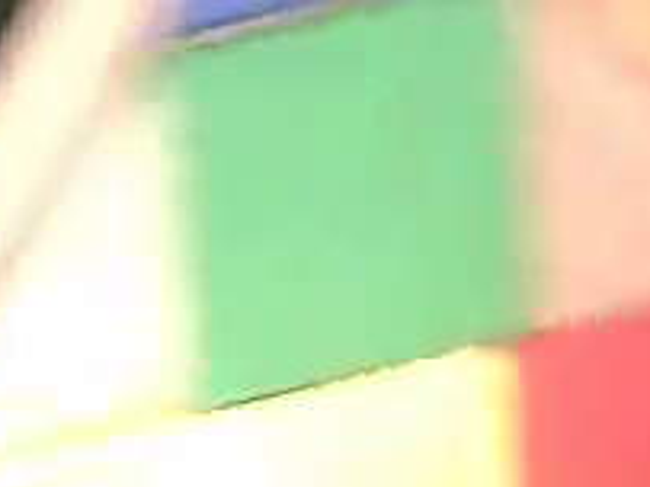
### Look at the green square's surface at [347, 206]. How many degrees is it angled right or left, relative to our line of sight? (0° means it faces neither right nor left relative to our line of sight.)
12 deg right

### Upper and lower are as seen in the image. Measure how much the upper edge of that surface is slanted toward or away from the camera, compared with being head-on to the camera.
5 deg toward

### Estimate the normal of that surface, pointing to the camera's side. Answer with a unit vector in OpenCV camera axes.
(0.19, 0.10, -0.98)

